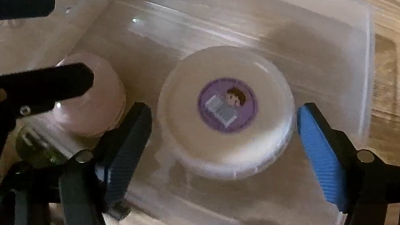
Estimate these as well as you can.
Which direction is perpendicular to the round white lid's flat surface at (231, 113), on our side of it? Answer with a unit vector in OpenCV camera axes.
x=-0.05, y=-0.29, z=-0.96
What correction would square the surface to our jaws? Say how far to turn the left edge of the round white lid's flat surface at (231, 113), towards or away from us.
turn it 2° away from us
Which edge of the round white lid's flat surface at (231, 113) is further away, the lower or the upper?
the upper edge
